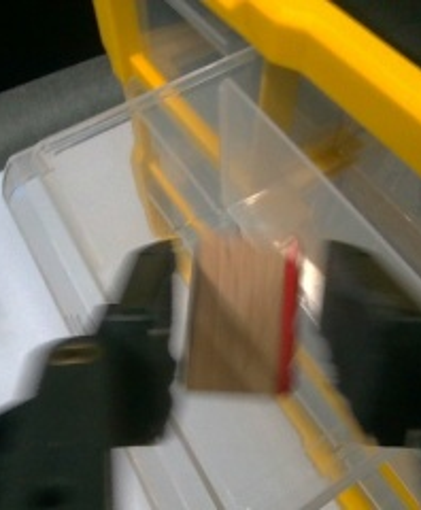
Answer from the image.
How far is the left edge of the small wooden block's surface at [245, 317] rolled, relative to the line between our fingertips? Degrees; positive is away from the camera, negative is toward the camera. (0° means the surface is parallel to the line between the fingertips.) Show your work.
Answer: Normal (right, down, forward): x=-0.06, y=0.01, z=-1.00
Line between the fingertips: x=1.00, y=0.01, z=0.02
Result: 5
